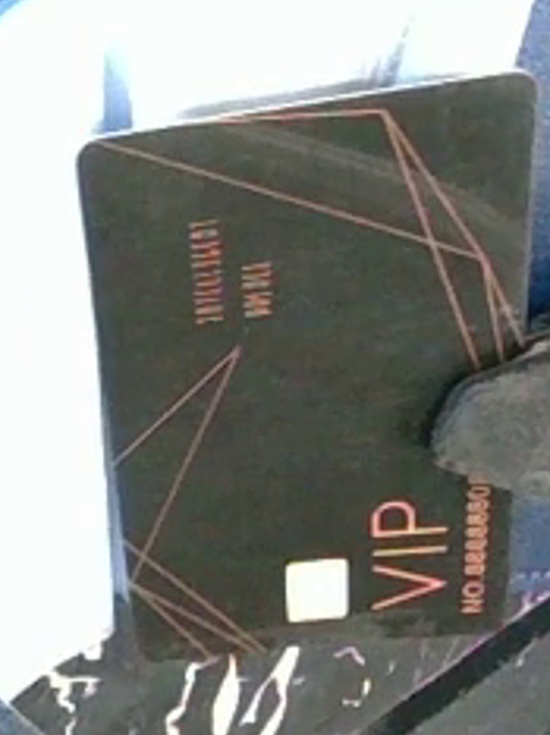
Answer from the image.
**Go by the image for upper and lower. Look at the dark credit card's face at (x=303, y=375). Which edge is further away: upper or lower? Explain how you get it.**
Normal (right, down, forward): [0.22, 0.41, -0.89]
Result: The lower edge.

